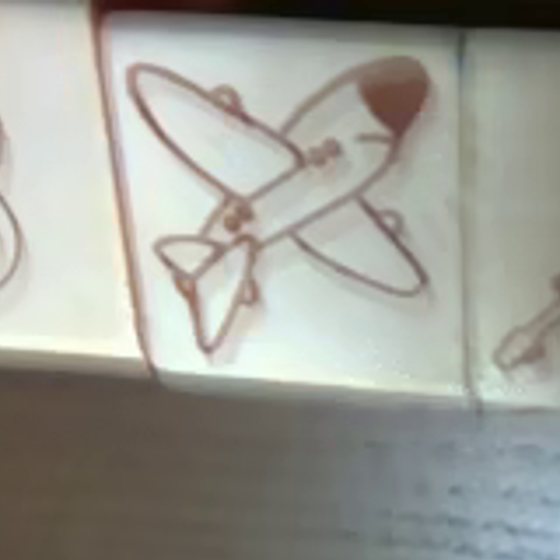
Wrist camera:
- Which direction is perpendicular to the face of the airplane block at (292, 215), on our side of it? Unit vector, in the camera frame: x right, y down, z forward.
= [-0.42, 0.19, -0.89]
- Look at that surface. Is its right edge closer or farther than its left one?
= Closer.
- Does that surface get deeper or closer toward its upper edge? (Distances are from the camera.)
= Closer.
